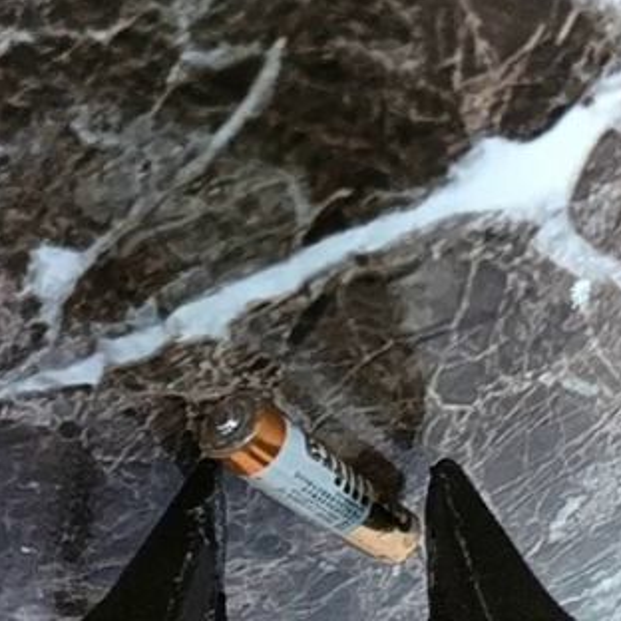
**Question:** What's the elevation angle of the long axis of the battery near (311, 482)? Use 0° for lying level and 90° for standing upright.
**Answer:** 1°.

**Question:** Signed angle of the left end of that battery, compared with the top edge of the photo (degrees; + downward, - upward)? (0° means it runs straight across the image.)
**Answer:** -35

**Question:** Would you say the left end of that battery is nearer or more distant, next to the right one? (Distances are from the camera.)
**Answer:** Nearer.

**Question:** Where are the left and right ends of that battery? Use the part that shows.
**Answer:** (212, 409) and (414, 550)

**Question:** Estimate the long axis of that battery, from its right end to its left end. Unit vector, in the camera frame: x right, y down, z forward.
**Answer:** (-0.58, -0.59, -0.56)

